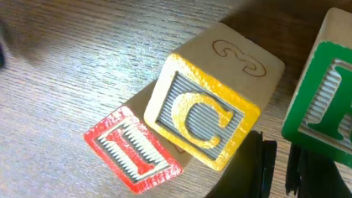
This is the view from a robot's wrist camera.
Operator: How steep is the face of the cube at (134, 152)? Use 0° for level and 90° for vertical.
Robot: 2 degrees.
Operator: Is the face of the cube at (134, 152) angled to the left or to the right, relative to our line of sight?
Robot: Left.
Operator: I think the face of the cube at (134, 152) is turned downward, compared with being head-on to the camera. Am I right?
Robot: Yes.
